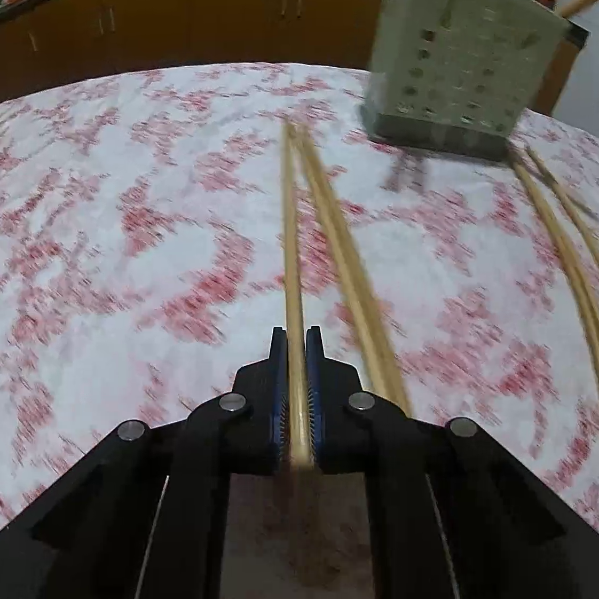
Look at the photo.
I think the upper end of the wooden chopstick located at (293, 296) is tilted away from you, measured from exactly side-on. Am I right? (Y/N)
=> Y
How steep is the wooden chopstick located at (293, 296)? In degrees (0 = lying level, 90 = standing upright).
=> 3 degrees
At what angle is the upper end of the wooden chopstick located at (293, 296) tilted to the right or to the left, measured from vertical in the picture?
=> left by 3 degrees
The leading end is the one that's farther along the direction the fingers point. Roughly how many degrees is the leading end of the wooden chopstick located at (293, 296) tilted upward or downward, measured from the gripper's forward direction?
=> up by 34 degrees
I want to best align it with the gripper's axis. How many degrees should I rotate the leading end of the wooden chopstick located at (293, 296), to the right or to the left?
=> turn it right by 3 degrees
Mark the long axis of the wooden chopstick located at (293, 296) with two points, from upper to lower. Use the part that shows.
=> (286, 121) and (302, 469)
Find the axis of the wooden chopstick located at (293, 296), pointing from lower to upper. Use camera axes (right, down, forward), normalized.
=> [-0.05, -0.84, 0.54]
